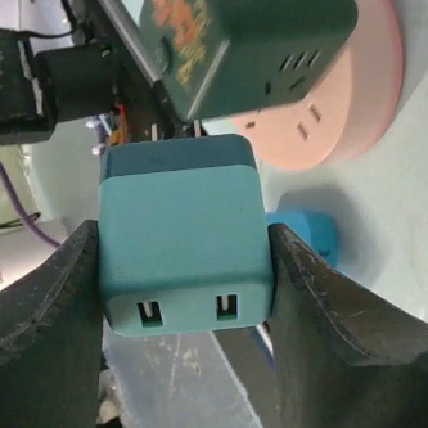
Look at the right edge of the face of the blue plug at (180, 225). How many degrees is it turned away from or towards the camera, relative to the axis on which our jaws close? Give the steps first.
Normal (right, down, forward): (0.01, -0.51, -0.86)
Line between the fingertips: (1.00, -0.01, 0.03)
Result: 0°

